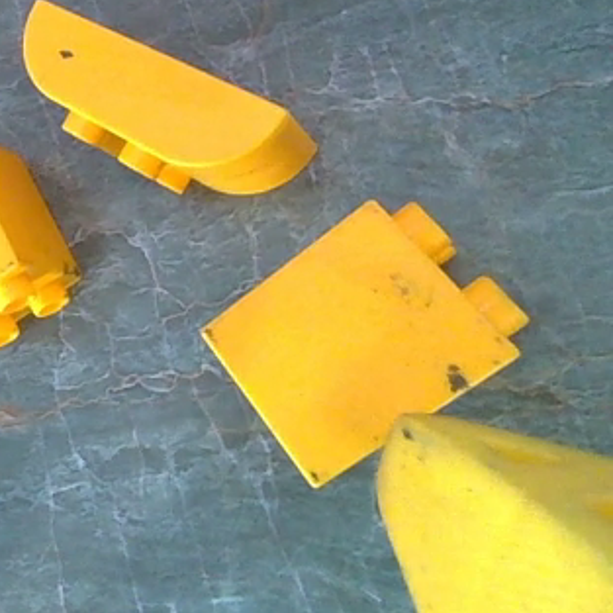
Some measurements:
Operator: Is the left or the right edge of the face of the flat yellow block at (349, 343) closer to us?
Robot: right
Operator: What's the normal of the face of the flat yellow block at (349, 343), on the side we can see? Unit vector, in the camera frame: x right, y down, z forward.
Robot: [-0.18, -0.04, -0.98]
